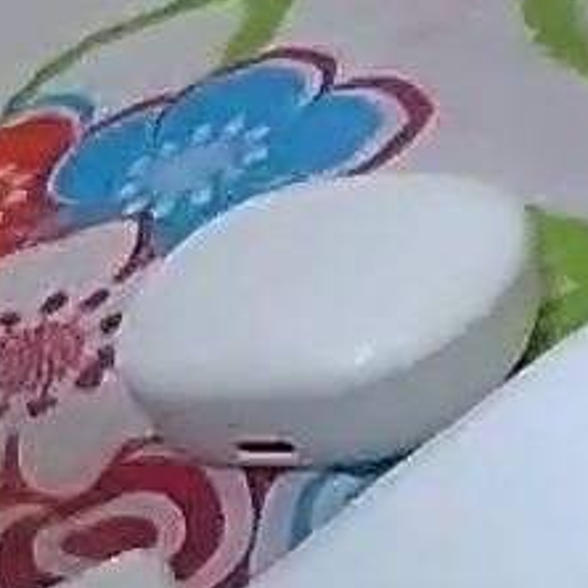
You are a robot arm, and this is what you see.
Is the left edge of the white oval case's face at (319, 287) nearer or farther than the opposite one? Farther
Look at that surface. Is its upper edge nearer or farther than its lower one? Farther
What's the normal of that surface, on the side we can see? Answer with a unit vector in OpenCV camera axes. x=-0.34, y=-0.75, z=-0.56
